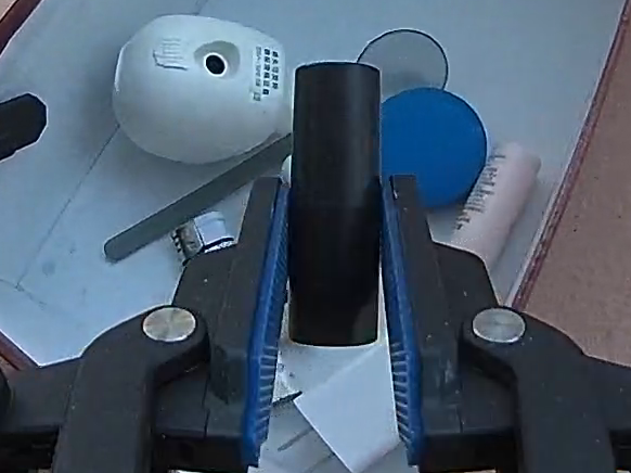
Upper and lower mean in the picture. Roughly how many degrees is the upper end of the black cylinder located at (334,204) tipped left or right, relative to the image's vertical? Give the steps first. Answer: Ends: upper (335,62); lower (333,346)
Result: Right by 1 degree
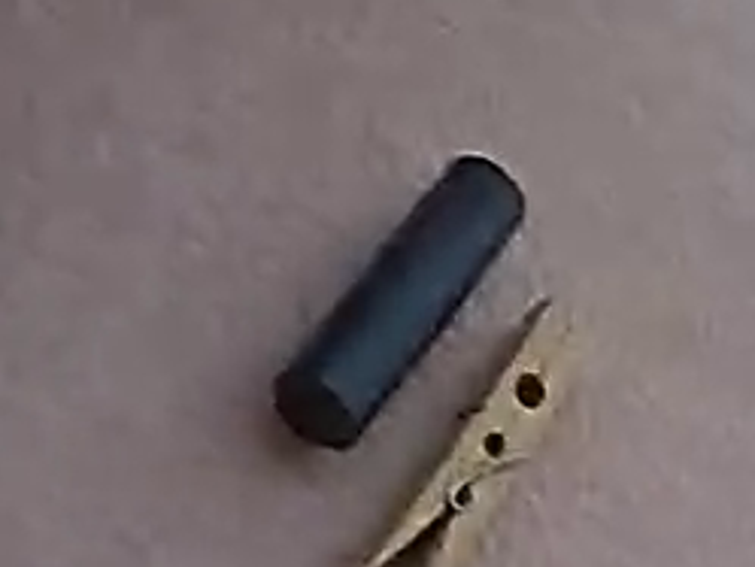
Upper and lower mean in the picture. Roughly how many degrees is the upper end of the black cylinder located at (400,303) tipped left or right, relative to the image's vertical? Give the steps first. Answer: Ends: upper (501,169); lower (294,433)
Result: Right by 38 degrees
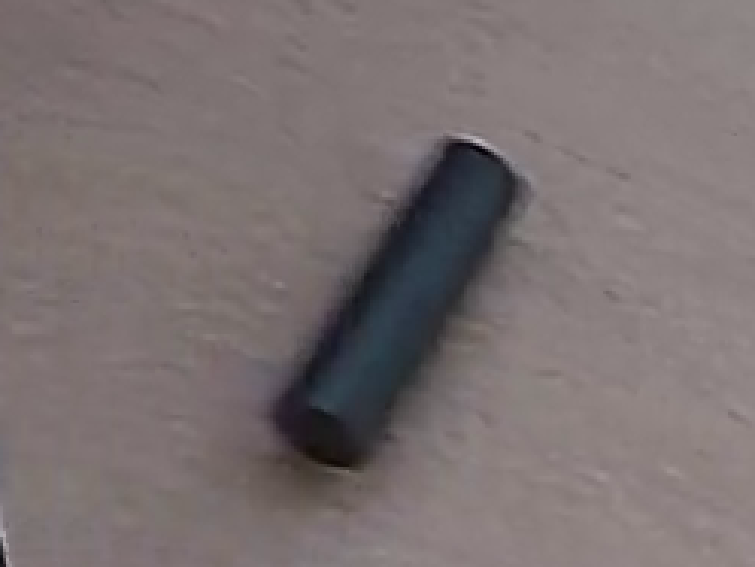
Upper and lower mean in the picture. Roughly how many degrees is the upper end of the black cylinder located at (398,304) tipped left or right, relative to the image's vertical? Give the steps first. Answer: Ends: upper (489,149); lower (304,457)
Result: Right by 31 degrees
